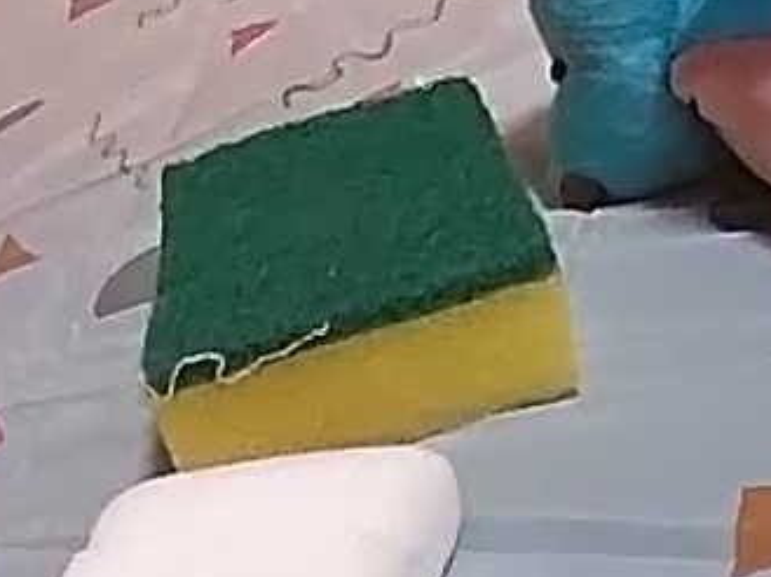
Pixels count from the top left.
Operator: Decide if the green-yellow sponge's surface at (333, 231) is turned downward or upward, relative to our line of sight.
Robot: Up
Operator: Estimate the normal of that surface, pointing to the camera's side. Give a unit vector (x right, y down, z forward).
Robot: (-0.24, -0.85, -0.47)
